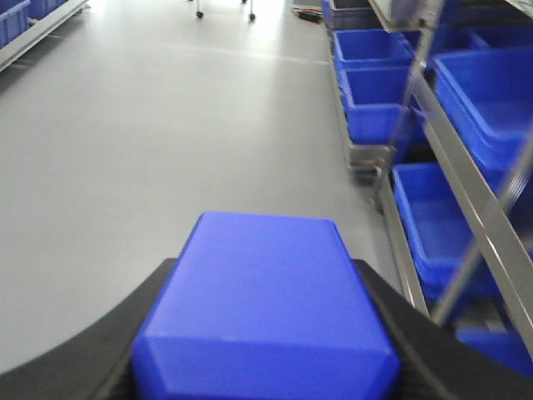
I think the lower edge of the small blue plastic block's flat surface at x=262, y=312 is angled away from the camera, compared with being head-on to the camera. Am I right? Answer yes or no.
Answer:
No
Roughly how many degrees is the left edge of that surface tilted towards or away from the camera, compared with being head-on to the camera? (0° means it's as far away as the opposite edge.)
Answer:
5° towards
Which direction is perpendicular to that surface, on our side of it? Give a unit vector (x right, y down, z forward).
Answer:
x=0.06, y=-0.90, z=-0.42
